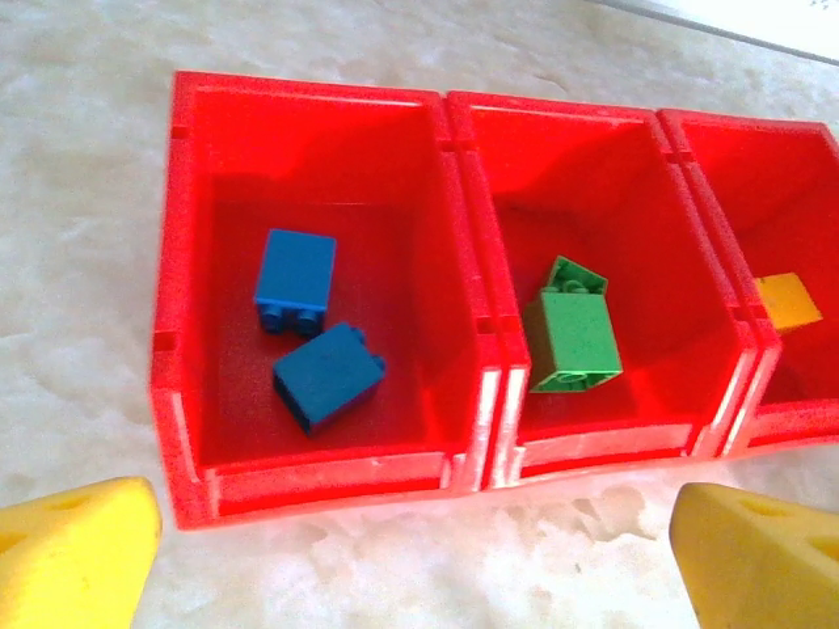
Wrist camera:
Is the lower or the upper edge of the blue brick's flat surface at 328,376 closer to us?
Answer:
Lower.
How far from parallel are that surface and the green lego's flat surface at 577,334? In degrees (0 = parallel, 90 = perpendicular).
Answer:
2 degrees.
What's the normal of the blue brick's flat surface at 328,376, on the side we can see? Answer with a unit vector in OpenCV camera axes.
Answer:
x=0.23, y=-0.42, z=-0.88
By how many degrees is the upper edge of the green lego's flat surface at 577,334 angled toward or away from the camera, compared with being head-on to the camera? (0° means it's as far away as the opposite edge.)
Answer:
27 degrees away.
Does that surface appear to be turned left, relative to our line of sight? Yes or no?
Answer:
No.
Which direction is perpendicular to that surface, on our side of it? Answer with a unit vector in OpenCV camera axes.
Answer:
x=0.21, y=-0.44, z=-0.87
